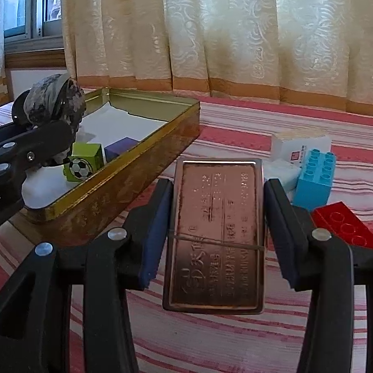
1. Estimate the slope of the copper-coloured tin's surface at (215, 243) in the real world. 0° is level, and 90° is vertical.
29 deg
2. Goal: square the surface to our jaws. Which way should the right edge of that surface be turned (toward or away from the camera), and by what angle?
turn it away from the camera by 2 deg
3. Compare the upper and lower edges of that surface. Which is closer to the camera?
lower
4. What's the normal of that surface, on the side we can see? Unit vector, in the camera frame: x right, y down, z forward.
x=-0.14, y=-0.43, z=-0.89
